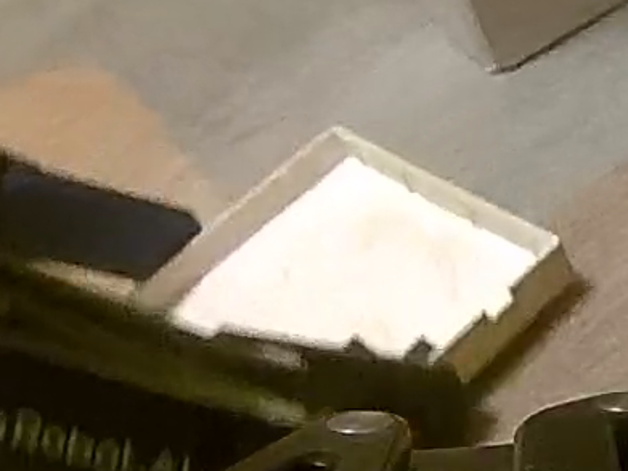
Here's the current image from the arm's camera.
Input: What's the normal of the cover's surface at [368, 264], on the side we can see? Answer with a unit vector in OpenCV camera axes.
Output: [-0.44, -0.72, -0.54]
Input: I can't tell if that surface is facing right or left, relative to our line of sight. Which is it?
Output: Left
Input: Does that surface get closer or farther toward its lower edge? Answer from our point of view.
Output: Closer
